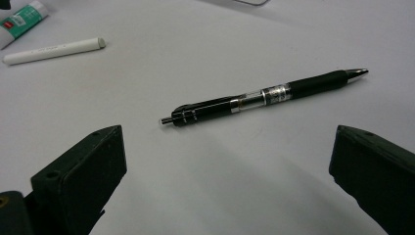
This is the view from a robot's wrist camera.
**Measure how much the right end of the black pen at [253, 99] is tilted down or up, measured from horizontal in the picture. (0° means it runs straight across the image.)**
up by 13 degrees

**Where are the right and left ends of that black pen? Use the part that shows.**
[368, 72] and [160, 121]

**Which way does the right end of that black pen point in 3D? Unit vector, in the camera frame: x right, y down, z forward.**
x=0.97, y=-0.22, z=-0.08

